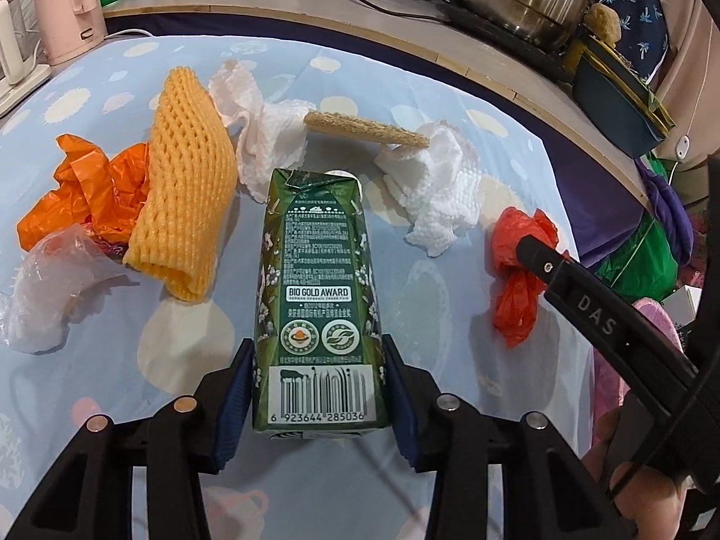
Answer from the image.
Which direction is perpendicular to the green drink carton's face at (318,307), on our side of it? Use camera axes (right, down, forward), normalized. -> [0.19, -0.54, -0.82]
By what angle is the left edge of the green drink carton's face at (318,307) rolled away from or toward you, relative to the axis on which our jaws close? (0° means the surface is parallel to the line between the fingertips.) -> Toward by 3°
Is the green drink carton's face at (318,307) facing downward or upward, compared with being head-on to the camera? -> Up
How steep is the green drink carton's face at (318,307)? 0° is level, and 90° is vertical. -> 6°
